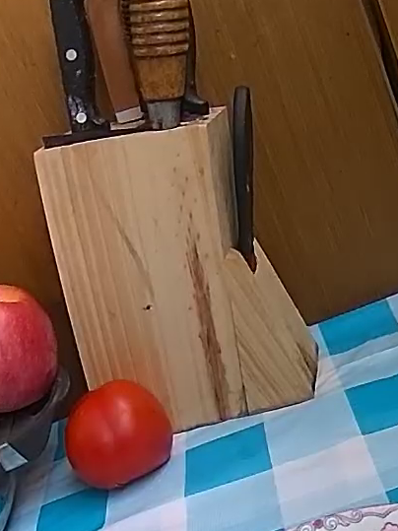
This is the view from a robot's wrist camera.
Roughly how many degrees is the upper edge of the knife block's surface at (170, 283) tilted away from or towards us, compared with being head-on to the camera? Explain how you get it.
Normal (right, down, forward): x=-0.19, y=0.36, z=-0.91
Result: Towards by 23 degrees.
